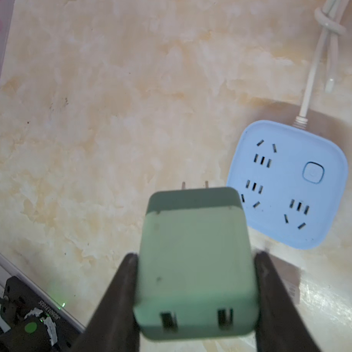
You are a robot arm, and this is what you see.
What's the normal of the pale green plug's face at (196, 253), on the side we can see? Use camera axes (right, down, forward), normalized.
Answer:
(-0.11, -0.75, -0.66)
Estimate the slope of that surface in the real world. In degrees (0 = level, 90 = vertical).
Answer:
59°
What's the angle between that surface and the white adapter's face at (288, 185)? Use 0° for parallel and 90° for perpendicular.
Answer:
59°
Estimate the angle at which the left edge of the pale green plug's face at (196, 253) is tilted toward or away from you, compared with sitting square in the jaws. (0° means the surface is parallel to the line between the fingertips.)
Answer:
away by 4°
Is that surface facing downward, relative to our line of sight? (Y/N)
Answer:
N
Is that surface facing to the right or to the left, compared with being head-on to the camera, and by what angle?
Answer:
left by 4°
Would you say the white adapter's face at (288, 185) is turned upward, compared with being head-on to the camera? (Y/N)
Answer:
N
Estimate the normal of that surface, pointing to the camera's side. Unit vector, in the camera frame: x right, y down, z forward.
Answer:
(-0.46, 0.15, -0.87)
